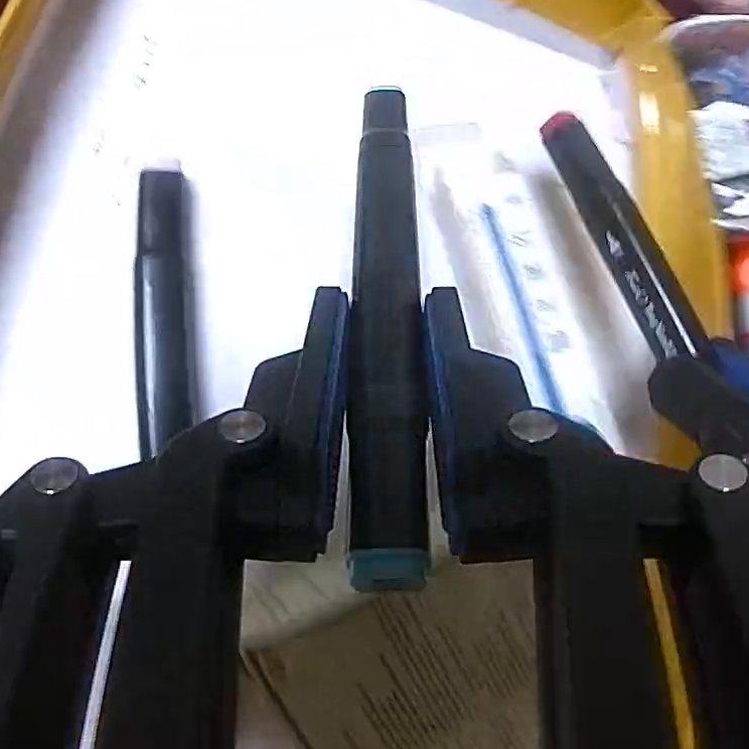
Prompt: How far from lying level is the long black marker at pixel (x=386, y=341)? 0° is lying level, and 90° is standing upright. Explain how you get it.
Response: Ends: lower (x=387, y=590); upper (x=386, y=89)
Axis, upper to lower (right, down, forward): (-0.01, 0.89, -0.47)
Up: (0.31, -0.08, -0.95)
Result: 21 degrees.

